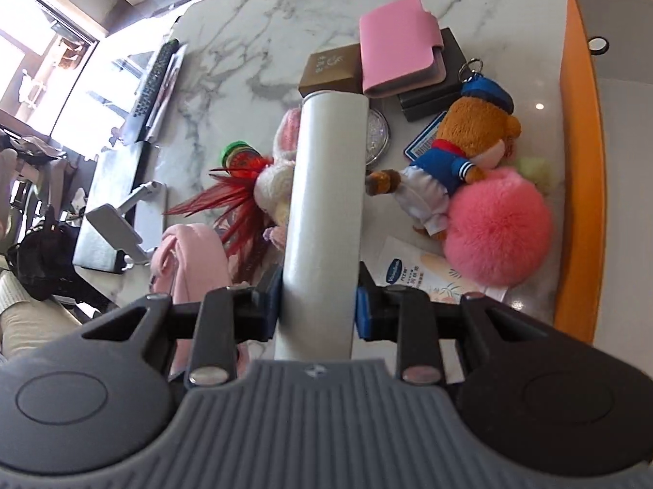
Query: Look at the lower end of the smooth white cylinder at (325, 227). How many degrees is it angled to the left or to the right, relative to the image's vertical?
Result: left by 4°
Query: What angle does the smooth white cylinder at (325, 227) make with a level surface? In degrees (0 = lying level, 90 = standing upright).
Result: 5°
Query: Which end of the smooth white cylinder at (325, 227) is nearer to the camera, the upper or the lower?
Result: lower
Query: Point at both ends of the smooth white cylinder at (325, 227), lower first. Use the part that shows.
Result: (314, 363) and (334, 90)
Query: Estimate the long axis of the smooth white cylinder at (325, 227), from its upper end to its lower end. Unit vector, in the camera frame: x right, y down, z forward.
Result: x=-0.07, y=0.99, z=-0.12
